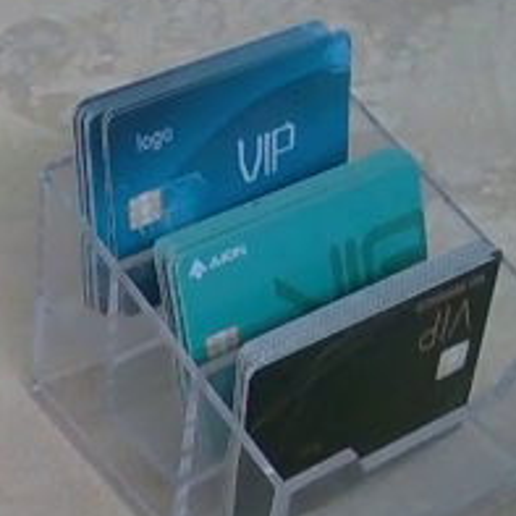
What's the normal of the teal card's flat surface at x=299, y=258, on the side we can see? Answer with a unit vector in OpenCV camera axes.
(0.72, -0.04, -0.69)
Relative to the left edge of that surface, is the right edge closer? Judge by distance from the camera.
no
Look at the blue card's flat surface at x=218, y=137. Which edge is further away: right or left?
right
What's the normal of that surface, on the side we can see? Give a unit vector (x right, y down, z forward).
(0.74, 0.17, -0.65)
